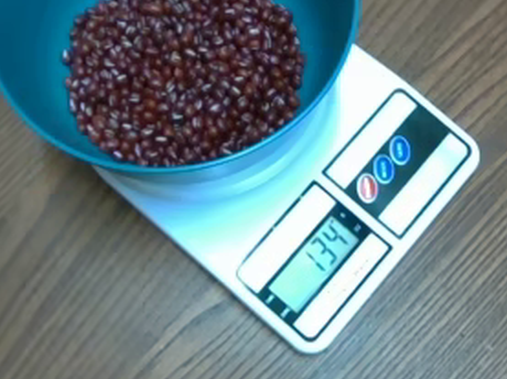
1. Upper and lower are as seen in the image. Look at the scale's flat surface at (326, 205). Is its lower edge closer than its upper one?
yes
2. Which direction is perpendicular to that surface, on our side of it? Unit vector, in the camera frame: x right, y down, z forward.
x=0.03, y=-0.25, z=-0.97
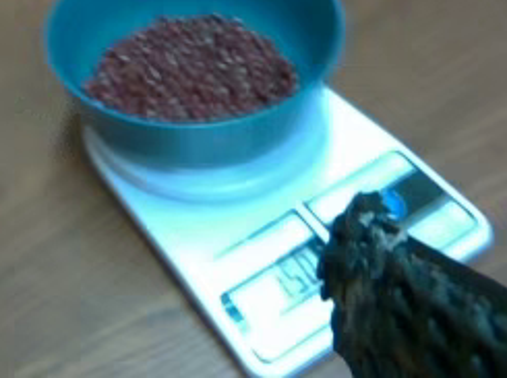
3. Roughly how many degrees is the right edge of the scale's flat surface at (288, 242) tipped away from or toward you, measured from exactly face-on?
away from me by 7°
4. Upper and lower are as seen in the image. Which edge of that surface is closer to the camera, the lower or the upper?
the lower edge
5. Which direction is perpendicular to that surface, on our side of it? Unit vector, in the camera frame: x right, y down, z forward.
x=0.07, y=-0.52, z=-0.85
